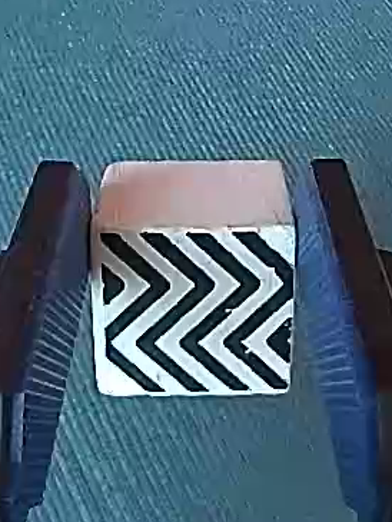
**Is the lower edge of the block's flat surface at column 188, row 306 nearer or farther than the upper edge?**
farther

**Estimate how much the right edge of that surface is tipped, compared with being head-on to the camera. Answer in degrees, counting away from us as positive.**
-1

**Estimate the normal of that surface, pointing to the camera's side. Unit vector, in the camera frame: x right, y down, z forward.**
(0.00, 0.52, -0.85)

